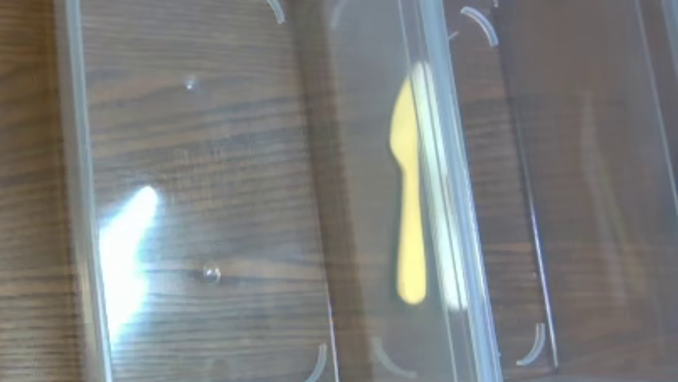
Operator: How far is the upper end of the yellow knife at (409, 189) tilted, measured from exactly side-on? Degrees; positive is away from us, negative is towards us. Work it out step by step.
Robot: Ends: upper (402, 67); lower (414, 303)
Axis, lower to upper (right, down, forward): [-0.09, -0.99, 0.08]
Result: 4
